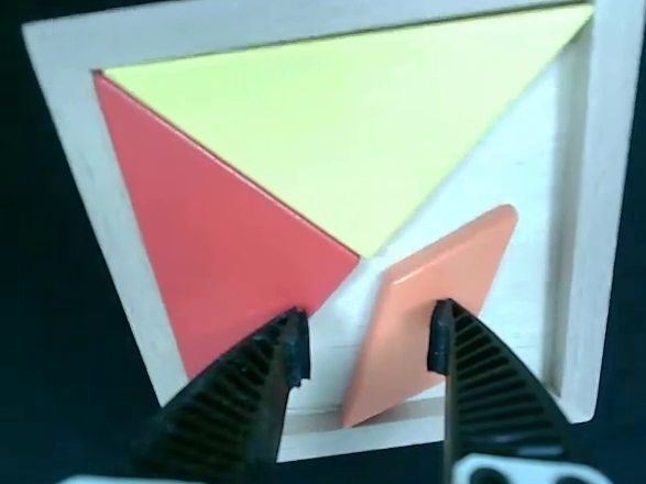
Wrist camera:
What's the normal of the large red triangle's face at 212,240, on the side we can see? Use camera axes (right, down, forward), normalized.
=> [-0.04, 0.40, -0.92]
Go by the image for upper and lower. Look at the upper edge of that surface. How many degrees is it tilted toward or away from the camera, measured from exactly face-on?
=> Toward the camera by 24 deg.
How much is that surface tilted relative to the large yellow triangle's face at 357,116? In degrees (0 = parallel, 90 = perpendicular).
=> 2 deg.
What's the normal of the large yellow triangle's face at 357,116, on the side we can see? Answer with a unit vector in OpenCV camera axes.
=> [-0.02, 0.37, -0.93]
